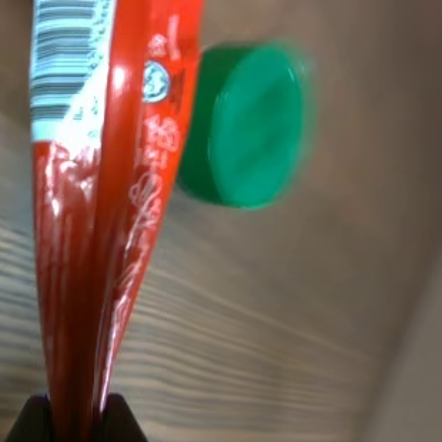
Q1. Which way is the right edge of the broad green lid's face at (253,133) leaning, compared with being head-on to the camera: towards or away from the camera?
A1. Away.

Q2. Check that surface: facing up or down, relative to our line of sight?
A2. Down.

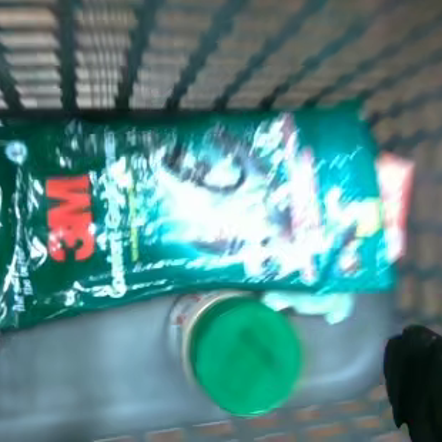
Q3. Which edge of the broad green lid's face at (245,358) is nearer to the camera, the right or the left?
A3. Left.

